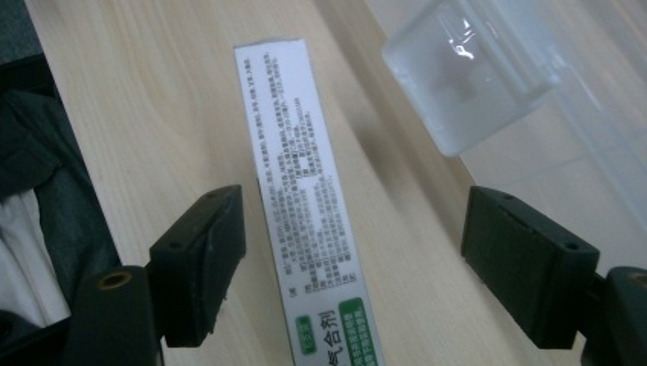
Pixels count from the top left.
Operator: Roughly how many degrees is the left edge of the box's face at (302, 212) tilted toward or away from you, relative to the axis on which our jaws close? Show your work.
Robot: Normal (right, down, forward): x=0.09, y=-0.20, z=-0.98
Line between the fingertips: x=1.00, y=0.01, z=0.01
Result: 4° toward
